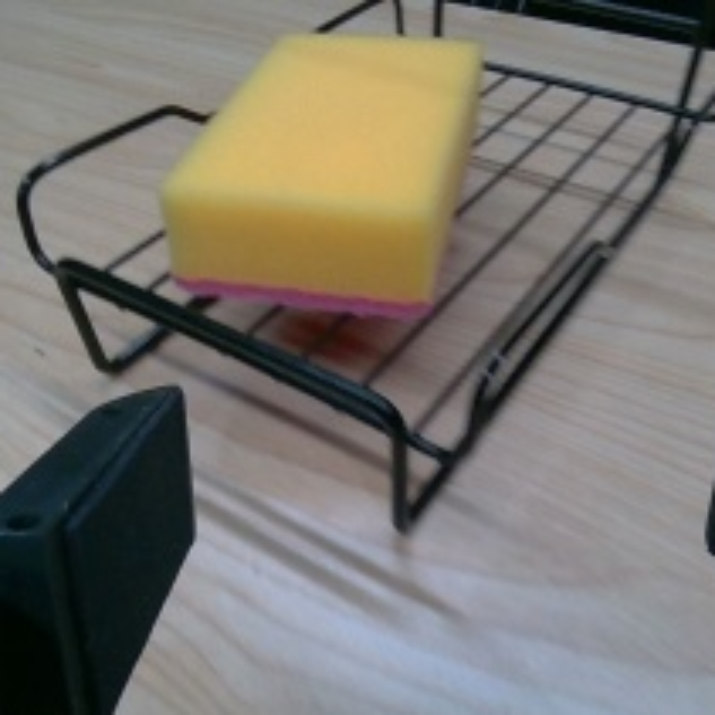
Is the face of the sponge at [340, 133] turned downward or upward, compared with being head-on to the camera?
up
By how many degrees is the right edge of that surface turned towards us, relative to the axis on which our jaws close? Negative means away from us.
1
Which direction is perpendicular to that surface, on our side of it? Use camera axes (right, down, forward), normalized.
x=-0.05, y=-0.74, z=-0.68
